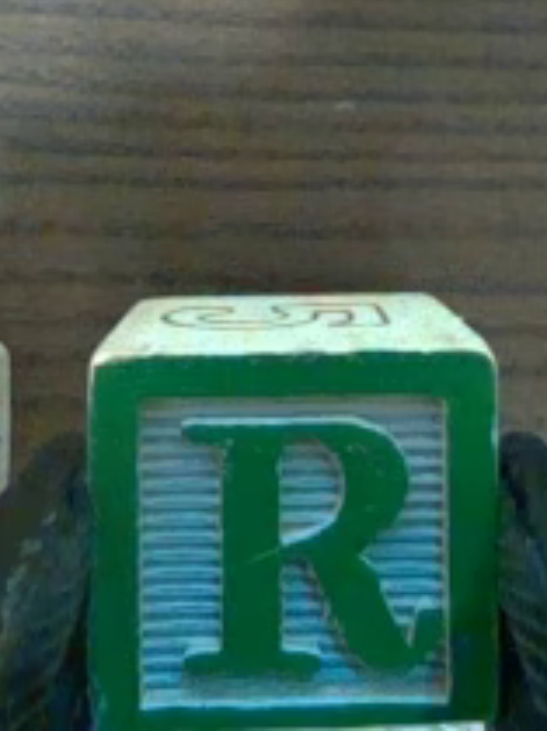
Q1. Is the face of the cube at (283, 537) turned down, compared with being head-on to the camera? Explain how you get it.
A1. Normal (right, down, forward): (0.02, 0.13, -0.99)
Result: yes

